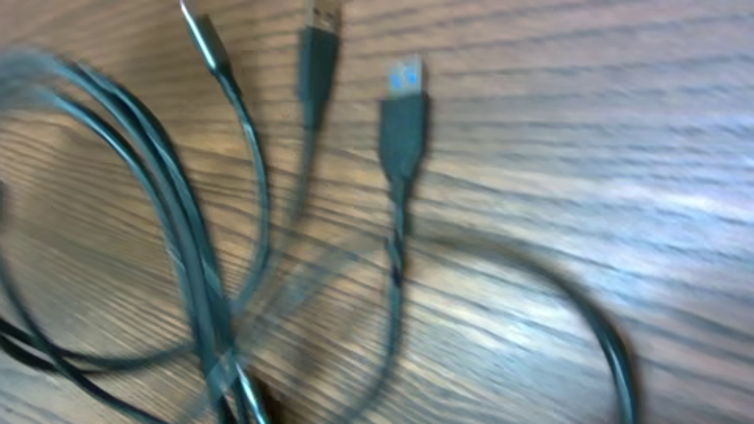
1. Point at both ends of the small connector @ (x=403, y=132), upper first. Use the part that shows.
(x=408, y=57) and (x=398, y=202)
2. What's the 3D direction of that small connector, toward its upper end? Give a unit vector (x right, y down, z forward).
x=0.06, y=-0.98, z=0.18
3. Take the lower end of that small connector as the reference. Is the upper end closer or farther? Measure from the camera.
Farther
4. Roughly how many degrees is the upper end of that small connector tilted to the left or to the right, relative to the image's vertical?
4° to the right
